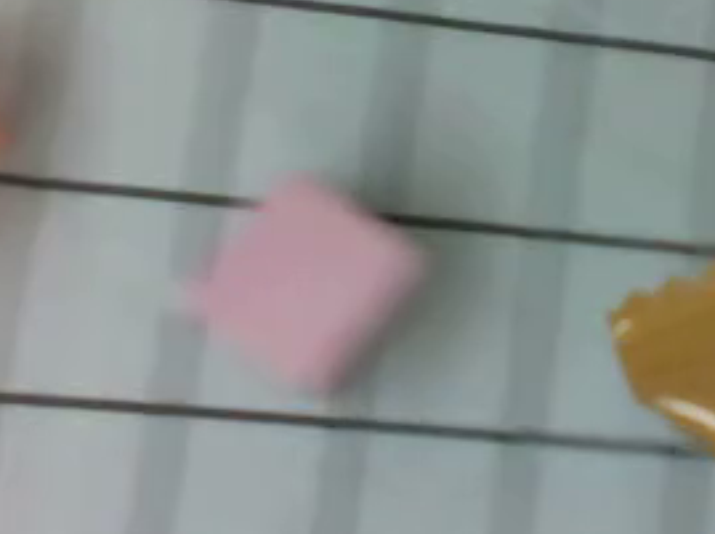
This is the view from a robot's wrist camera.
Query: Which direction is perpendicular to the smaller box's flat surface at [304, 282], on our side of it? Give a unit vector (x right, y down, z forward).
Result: (0.04, -0.18, -0.98)
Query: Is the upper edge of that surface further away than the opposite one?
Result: yep
